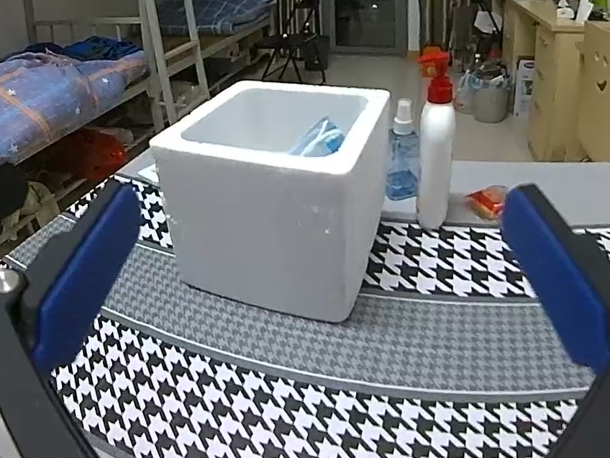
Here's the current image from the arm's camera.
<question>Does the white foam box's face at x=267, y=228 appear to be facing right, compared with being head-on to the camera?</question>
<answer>No.</answer>
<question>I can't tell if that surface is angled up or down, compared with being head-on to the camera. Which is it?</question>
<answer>Down.</answer>
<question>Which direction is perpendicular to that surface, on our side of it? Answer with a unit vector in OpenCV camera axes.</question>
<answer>[-0.33, 0.57, -0.75]</answer>
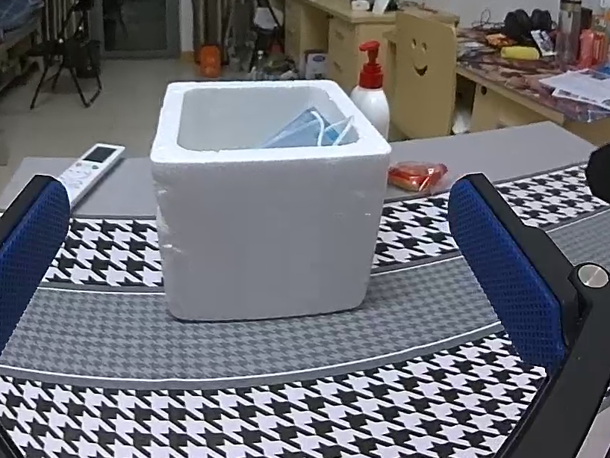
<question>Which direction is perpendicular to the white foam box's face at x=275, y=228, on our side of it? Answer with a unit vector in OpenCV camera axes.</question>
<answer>[0.20, 0.58, -0.79]</answer>
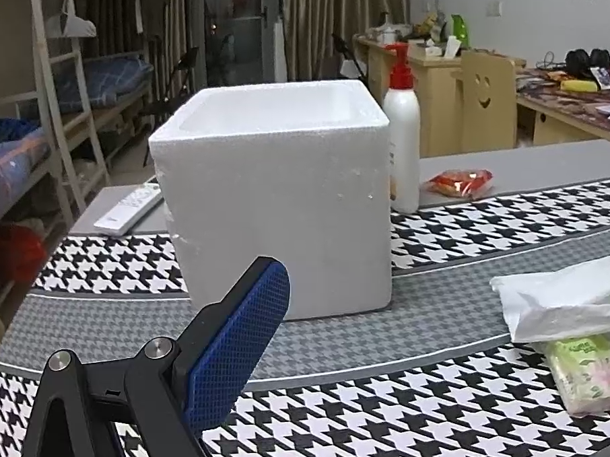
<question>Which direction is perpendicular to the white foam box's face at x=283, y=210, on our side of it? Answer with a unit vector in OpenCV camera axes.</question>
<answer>[0.02, 0.50, -0.87]</answer>
